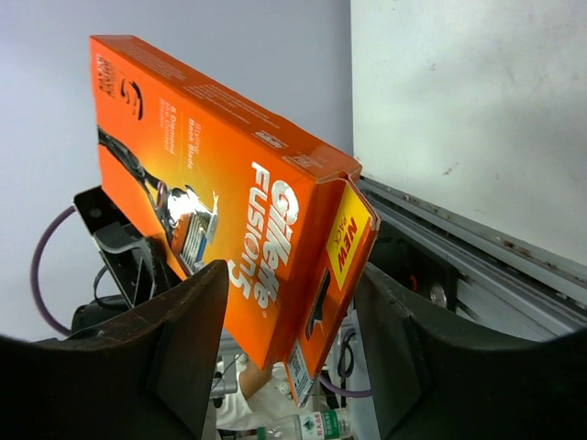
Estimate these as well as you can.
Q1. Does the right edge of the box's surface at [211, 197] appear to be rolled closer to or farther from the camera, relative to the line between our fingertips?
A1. Closer

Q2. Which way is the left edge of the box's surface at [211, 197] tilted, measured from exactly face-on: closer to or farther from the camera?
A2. Farther

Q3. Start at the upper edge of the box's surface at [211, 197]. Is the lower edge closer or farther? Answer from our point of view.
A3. Farther

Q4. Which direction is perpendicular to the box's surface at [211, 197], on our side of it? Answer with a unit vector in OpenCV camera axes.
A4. [-0.70, 0.27, -0.66]

